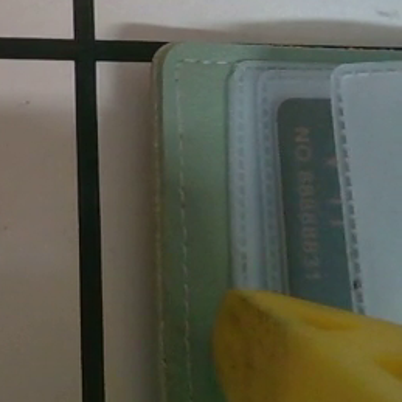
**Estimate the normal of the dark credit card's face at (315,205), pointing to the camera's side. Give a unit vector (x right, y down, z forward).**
x=0.46, y=0.01, z=-0.89

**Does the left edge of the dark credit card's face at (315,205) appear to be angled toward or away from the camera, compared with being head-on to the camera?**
Toward the camera.

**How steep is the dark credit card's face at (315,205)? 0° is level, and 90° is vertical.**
1 deg.

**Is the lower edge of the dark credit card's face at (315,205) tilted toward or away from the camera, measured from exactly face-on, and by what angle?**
0 deg.

